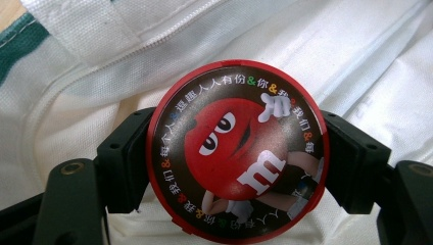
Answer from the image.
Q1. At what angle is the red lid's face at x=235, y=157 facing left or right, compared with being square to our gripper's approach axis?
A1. 0 degrees

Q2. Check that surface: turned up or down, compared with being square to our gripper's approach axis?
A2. up

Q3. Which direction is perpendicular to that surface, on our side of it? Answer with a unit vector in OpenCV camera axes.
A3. x=0.01, y=-0.02, z=-1.00

